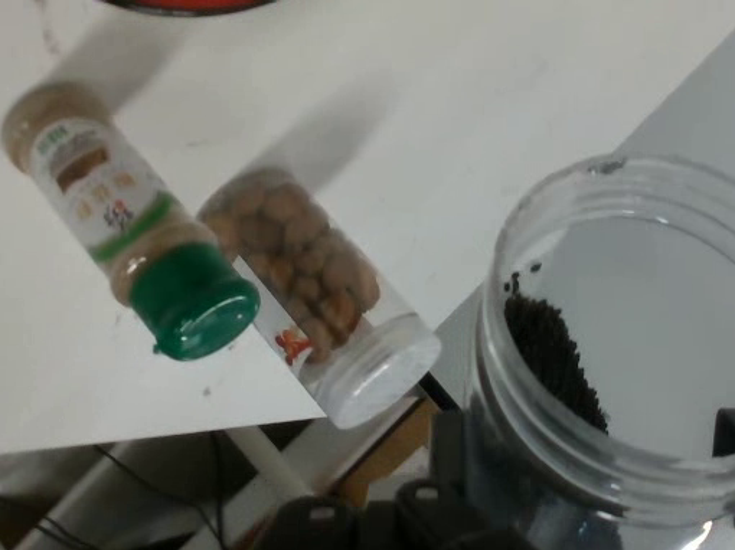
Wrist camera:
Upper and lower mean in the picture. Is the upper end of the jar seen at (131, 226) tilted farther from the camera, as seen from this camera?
Yes
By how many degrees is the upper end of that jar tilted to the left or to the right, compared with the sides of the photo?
38° left
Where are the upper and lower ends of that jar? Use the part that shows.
(27, 94) and (224, 344)
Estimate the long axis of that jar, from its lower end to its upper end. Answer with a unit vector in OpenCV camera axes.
x=-0.60, y=-0.71, z=0.37
